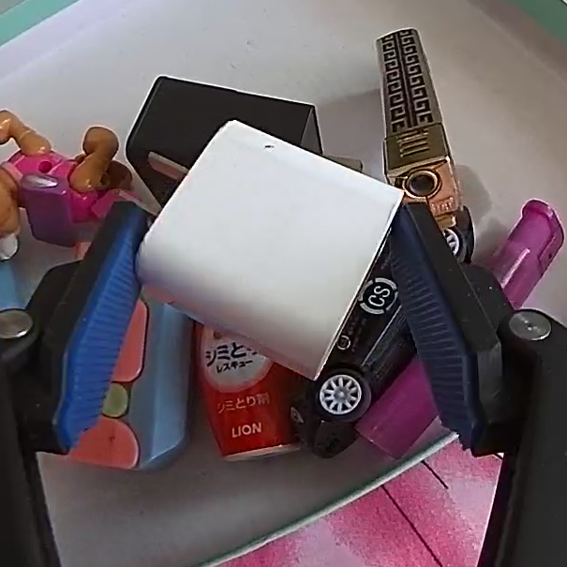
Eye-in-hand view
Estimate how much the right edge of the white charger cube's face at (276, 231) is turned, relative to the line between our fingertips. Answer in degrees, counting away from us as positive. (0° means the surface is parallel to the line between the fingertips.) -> -3
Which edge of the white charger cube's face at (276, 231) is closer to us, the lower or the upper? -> lower
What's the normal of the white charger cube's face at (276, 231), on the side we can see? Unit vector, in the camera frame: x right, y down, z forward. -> [-0.02, -0.27, -0.96]
